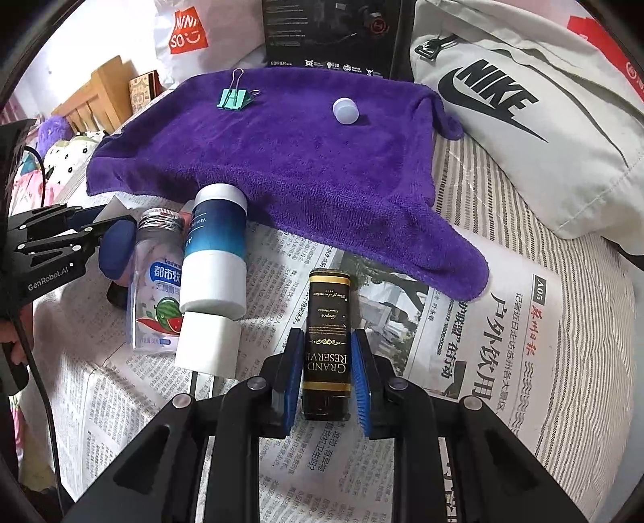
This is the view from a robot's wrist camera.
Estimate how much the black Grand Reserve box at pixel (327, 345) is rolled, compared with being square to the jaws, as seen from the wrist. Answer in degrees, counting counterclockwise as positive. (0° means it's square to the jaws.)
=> -1
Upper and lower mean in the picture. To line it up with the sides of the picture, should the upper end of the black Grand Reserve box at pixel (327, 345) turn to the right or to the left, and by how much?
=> Turn it left by 1 degree.
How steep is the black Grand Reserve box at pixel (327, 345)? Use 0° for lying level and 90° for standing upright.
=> 2 degrees.
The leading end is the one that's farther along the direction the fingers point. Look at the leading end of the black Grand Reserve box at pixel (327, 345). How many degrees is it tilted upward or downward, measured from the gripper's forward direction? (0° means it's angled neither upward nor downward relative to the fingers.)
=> Up by 51 degrees.
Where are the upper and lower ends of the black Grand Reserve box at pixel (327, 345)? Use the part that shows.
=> (328, 268) and (325, 421)
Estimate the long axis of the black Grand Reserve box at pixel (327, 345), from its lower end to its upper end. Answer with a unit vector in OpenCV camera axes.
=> [0.03, -0.89, 0.45]
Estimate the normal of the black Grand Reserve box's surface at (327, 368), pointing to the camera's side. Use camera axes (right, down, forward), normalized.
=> [0.01, -0.43, -0.90]
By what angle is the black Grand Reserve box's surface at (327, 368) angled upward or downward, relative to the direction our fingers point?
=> Up by 37 degrees.
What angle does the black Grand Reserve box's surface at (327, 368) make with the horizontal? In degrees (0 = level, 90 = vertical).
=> 3 degrees.
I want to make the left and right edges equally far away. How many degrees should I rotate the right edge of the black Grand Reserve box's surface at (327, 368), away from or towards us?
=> Turn it towards us by 2 degrees.
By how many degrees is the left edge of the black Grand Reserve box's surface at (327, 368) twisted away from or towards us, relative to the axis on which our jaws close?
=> Towards by 2 degrees.
